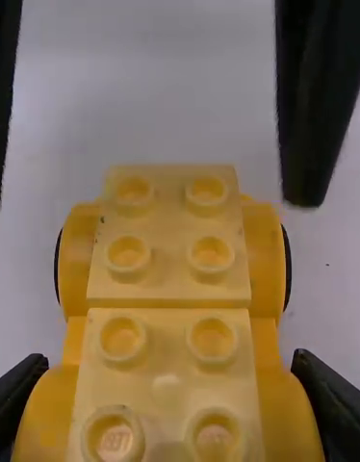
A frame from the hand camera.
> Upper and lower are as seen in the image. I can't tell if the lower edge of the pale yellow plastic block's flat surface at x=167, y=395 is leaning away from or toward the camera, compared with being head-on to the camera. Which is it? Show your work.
Normal (right, down, forward): [0.01, -0.57, -0.82]
Result: Toward the camera
